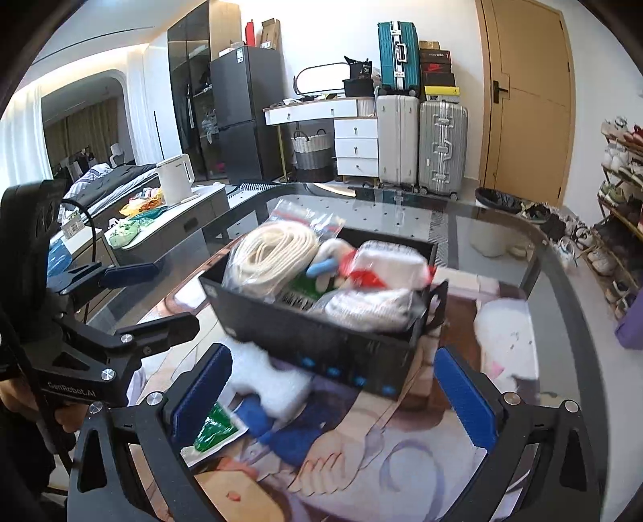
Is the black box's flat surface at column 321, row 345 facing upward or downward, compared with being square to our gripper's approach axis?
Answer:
down
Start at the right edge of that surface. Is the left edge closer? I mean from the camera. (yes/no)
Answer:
no
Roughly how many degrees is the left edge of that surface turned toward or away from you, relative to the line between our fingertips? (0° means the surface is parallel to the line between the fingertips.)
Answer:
25 degrees away
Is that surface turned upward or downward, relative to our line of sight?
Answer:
down
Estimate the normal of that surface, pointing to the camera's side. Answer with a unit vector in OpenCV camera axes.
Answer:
[-0.45, 0.53, -0.72]
